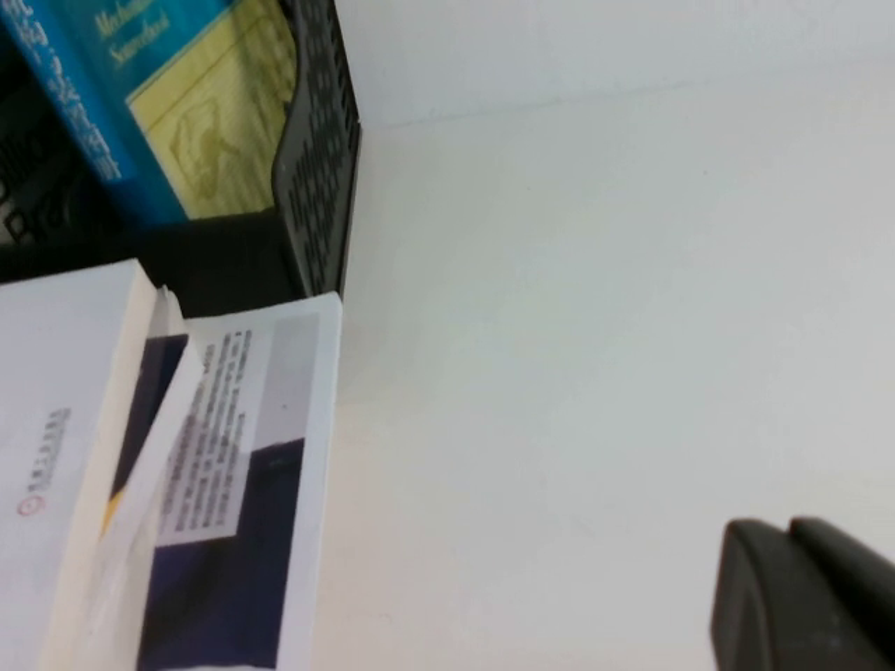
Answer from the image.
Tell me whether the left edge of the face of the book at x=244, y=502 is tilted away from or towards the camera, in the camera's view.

away

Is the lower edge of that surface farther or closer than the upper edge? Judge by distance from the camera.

closer

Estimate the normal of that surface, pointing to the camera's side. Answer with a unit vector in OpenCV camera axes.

x=-0.14, y=-0.76, z=-0.64

